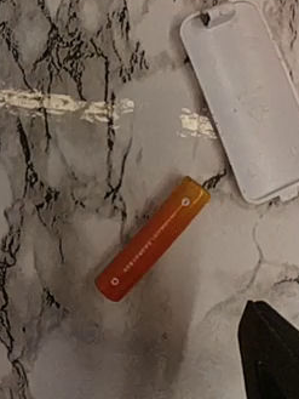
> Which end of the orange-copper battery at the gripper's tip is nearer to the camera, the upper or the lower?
upper
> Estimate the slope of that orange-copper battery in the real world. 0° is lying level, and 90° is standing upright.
2°
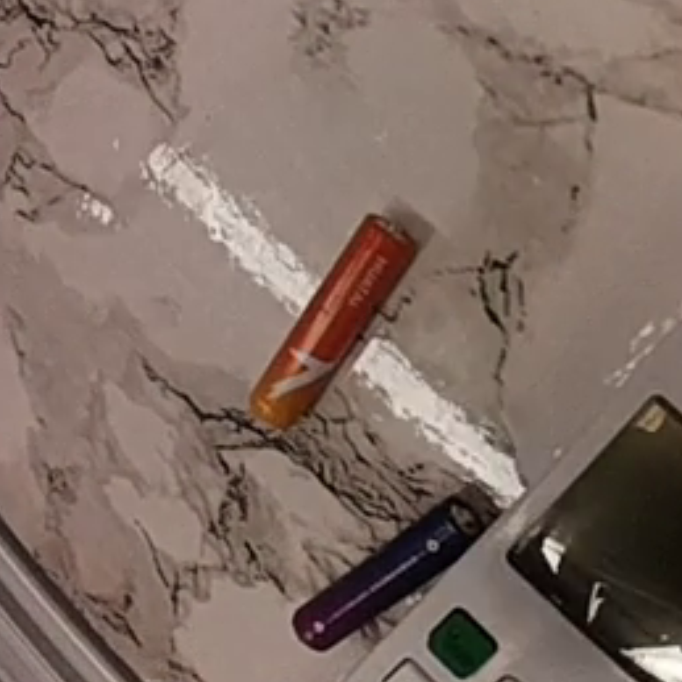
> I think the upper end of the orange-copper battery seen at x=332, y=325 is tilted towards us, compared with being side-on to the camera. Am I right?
yes
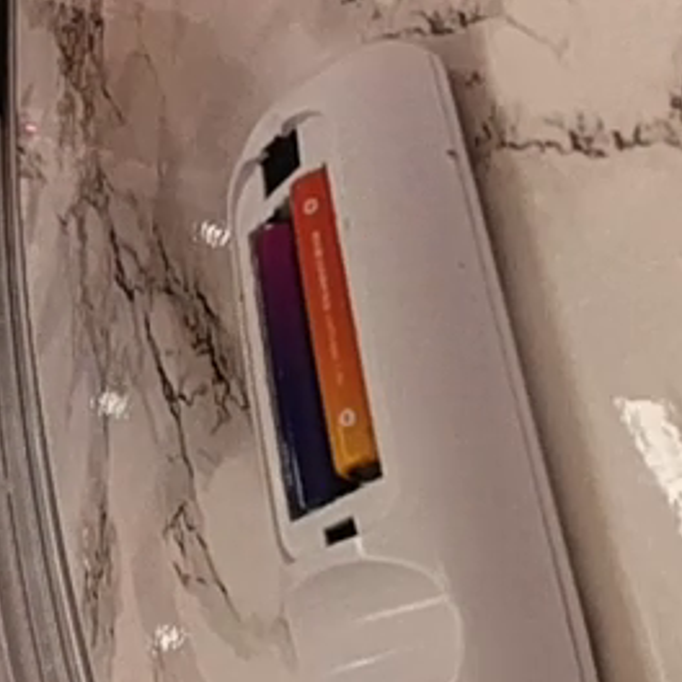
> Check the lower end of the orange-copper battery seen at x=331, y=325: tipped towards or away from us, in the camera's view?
towards
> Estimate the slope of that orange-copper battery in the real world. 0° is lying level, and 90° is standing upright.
1°
